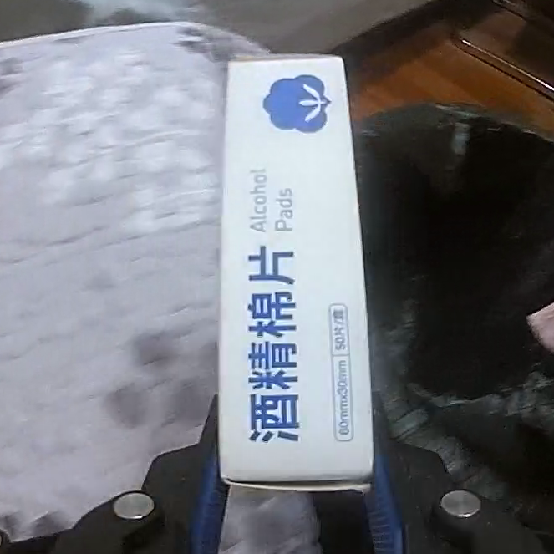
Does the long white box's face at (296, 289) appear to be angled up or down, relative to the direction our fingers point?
up

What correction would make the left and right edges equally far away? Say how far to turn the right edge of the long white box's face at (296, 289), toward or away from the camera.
0 degrees

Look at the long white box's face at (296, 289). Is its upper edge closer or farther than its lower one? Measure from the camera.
farther

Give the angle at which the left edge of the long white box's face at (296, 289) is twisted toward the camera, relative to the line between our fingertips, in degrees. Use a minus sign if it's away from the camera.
-1

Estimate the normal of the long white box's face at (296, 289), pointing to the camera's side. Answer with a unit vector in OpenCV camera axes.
[-0.03, -0.32, -0.95]

